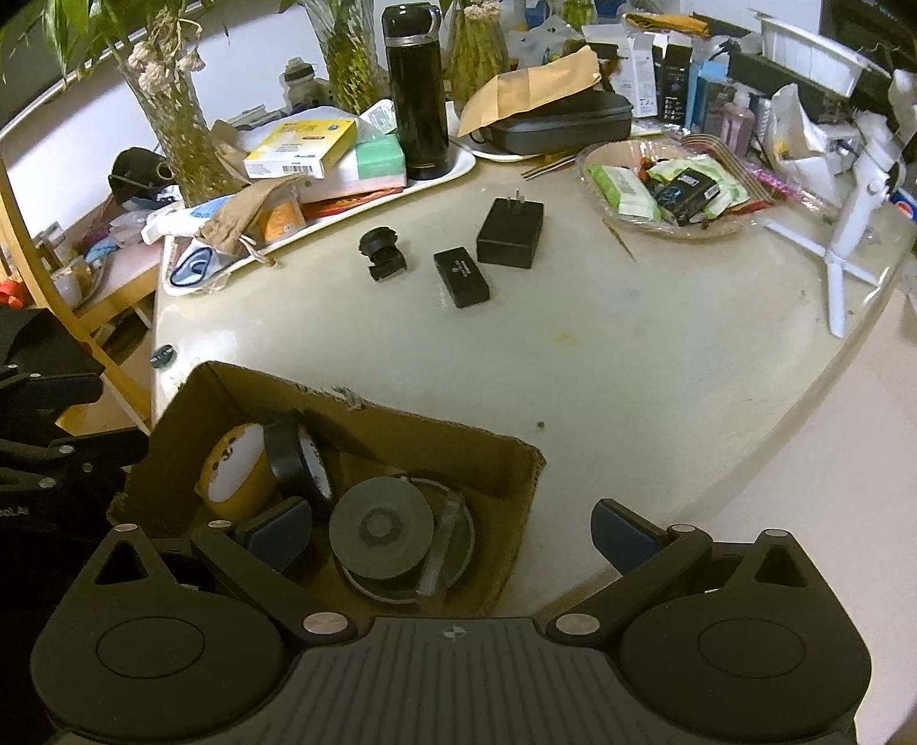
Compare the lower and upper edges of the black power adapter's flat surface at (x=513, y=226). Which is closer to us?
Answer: lower
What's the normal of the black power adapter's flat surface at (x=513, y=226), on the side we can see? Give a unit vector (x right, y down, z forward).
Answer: [-0.09, -0.59, -0.80]
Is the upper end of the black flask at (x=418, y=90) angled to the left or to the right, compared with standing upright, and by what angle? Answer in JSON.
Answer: {"direction": "right", "degrees": 1}
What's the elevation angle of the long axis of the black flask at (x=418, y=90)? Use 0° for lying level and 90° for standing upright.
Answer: 88 degrees
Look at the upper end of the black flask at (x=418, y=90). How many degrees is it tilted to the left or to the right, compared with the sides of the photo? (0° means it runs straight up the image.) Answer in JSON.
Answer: {"direction": "left", "degrees": 7}
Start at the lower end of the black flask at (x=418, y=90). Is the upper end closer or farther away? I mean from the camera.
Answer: closer
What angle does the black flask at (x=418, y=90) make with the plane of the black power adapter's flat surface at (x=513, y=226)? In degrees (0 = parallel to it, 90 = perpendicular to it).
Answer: 88 degrees
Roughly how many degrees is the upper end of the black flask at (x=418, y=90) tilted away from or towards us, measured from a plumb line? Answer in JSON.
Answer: {"direction": "away", "degrees": 1}
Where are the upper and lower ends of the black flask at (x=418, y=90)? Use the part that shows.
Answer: (x=407, y=4) and (x=429, y=179)
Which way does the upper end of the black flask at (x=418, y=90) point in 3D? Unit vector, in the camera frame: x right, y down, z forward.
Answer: [-0.07, -0.62, -0.78]
